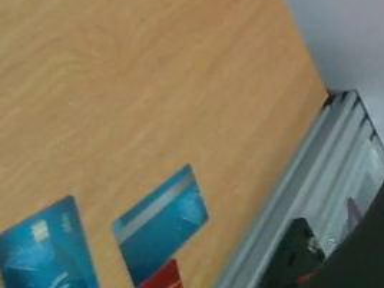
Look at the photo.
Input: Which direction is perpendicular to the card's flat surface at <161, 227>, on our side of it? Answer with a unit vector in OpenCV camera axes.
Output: (0.74, -0.10, -0.67)
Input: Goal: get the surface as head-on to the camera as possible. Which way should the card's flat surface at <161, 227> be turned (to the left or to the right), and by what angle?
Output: Turn it to the left by 46°.
